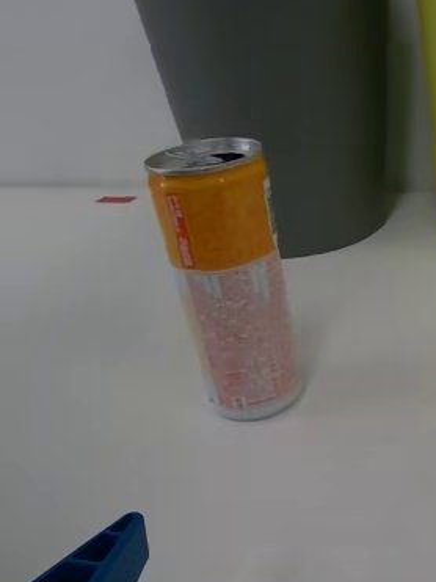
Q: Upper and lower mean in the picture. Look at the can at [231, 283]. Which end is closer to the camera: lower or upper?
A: upper
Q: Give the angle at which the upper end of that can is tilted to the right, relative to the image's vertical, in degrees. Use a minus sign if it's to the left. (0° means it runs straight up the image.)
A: -13
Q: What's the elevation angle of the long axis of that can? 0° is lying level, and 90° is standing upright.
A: 89°
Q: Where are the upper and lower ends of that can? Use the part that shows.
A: [197, 140] and [264, 418]
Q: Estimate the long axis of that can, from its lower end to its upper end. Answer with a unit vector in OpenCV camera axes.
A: (-0.21, -0.88, -0.42)
